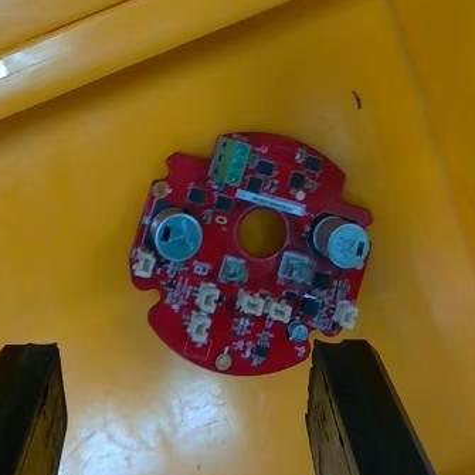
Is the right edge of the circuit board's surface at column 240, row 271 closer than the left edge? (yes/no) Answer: No
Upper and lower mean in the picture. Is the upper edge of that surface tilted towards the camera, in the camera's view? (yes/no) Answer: Yes
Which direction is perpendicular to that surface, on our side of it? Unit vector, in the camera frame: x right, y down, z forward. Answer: [0.27, 0.21, -0.94]
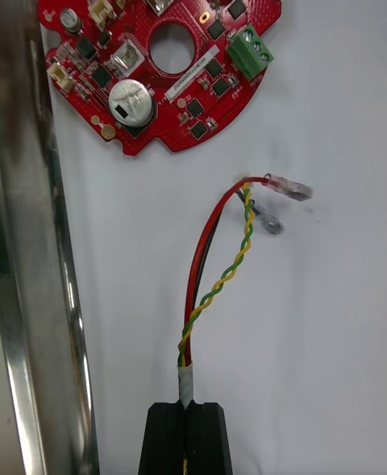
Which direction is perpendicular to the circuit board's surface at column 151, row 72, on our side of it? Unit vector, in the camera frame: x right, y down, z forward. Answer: [0.08, 0.28, -0.96]
